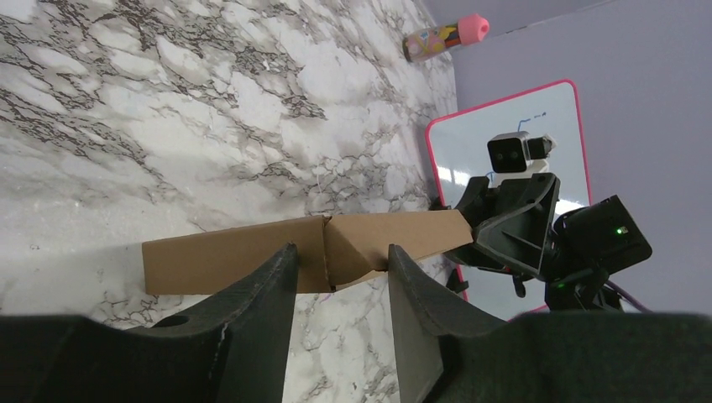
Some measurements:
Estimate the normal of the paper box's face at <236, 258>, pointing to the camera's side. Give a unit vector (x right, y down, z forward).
x=-0.48, y=0.03, z=-0.88
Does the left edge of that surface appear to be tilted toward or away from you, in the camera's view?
Away from me.
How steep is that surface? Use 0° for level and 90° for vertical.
88°.
